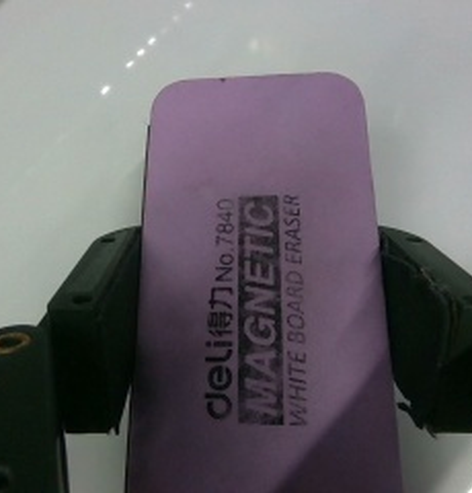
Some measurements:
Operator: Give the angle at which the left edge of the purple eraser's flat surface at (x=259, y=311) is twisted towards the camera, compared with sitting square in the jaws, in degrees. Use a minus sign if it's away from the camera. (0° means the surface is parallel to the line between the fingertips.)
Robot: -4
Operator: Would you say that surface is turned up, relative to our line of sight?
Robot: yes
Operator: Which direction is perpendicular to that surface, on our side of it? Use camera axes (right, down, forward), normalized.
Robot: (-0.02, -0.31, -0.95)
